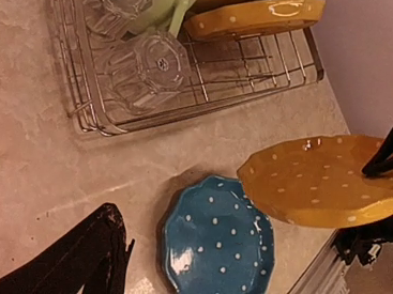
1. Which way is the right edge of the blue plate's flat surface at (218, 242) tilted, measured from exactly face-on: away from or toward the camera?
Away.
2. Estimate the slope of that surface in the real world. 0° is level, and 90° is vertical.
1°.
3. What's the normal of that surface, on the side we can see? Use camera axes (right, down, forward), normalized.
x=0.65, y=-0.15, z=-0.74
